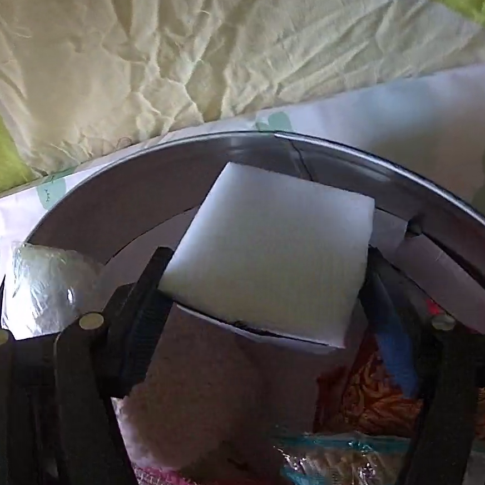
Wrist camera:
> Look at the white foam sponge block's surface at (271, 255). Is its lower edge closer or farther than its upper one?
closer
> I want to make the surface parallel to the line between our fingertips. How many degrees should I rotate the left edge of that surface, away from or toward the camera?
turn it 1° away from the camera
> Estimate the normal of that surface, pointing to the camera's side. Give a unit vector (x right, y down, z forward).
[-0.03, -0.39, -0.92]
